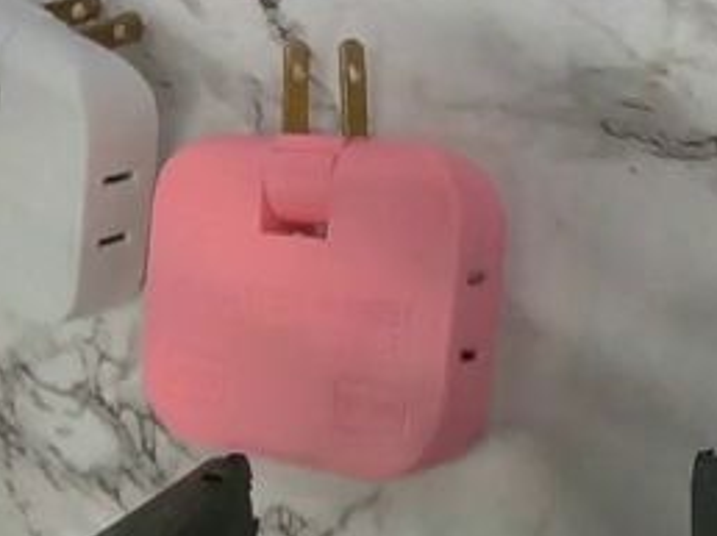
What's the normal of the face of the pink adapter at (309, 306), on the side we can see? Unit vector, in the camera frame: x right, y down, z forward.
x=-0.55, y=-0.03, z=-0.83
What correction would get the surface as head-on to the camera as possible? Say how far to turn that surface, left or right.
Turn it right by 36°.
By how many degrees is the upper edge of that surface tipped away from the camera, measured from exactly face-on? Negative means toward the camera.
0
